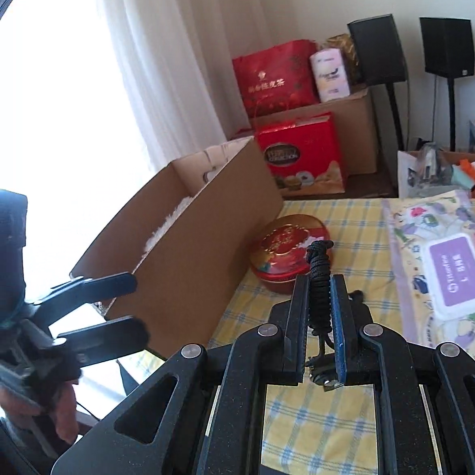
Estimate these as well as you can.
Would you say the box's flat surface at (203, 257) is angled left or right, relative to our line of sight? right
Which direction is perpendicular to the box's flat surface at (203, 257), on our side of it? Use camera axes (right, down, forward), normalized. x=0.76, y=0.05, z=-0.65
